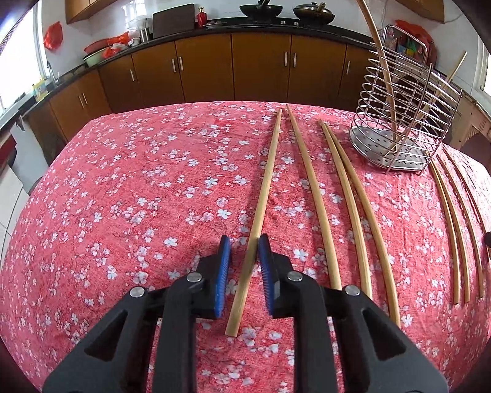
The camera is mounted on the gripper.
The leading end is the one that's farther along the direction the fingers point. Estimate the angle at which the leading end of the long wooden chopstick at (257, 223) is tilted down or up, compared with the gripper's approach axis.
Up by 36 deg
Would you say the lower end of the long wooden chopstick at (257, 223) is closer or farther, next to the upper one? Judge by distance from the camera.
Closer
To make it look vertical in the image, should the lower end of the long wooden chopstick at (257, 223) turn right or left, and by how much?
Turn it right by 12 deg
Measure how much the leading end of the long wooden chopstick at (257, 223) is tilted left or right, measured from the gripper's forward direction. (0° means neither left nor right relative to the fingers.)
Right by 16 deg
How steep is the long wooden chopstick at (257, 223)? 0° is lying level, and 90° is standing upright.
0 deg
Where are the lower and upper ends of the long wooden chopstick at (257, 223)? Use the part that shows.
(230, 336) and (280, 108)
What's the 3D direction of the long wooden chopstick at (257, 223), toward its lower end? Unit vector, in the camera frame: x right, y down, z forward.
(-0.22, 0.77, -0.60)
